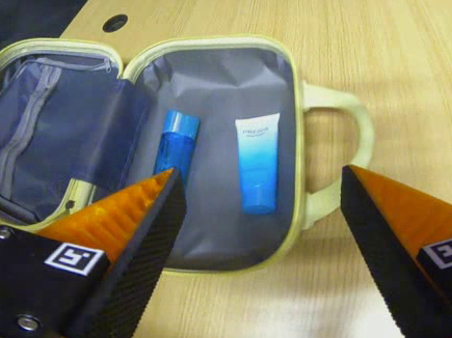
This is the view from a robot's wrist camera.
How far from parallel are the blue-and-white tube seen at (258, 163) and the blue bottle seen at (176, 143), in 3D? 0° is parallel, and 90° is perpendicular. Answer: 9 deg.
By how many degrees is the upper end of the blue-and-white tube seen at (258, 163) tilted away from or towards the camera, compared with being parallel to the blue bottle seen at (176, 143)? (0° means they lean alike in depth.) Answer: 7 deg away.
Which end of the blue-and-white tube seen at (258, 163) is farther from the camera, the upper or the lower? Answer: Upper.
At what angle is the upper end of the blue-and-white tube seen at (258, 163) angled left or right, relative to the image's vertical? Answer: 0 deg.
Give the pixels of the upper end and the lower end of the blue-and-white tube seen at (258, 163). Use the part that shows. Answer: (258, 112) and (258, 214)
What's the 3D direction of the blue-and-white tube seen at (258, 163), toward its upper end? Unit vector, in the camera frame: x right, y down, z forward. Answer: [0.06, -0.90, 0.43]
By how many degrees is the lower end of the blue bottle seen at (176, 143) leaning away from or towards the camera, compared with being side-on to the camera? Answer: 21 deg towards.
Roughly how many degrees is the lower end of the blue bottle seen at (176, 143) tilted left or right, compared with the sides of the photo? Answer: 15 deg left.
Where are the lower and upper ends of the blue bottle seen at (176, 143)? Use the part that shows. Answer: (167, 176) and (184, 111)
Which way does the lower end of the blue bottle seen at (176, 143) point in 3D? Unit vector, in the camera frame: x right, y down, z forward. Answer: [-0.14, 0.94, -0.30]
